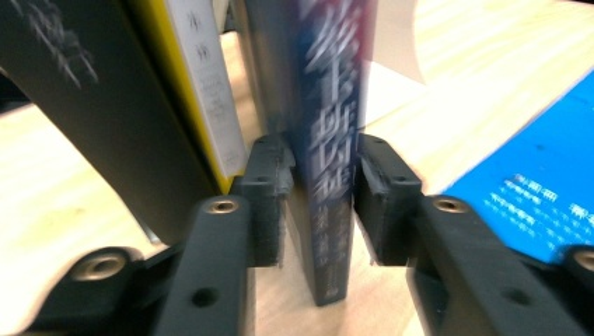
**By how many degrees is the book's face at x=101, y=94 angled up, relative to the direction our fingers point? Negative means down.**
-26

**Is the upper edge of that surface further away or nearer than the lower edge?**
Nearer.

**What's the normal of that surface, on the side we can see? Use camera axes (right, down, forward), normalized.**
x=0.51, y=0.60, z=-0.62

